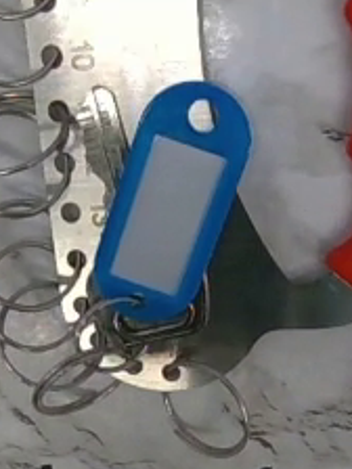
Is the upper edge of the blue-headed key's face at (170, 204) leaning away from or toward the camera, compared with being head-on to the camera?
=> toward the camera
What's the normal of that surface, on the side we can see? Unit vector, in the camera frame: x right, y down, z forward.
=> [-0.05, 0.22, -0.98]
